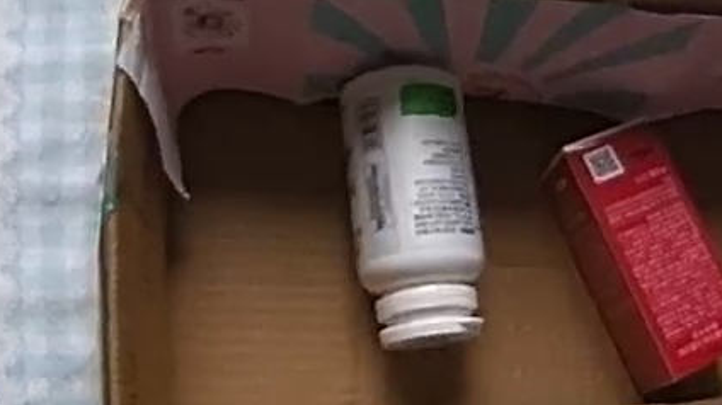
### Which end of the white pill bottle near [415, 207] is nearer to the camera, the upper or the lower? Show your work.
Ends: upper [399, 65]; lower [432, 349]
Axis, lower to upper (right, down, forward): (-0.10, -0.97, 0.22)
Result: The lower end

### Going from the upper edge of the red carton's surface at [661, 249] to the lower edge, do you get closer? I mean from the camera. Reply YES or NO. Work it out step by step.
Normal (right, down, forward): (0.05, -0.32, -0.95)
Result: YES

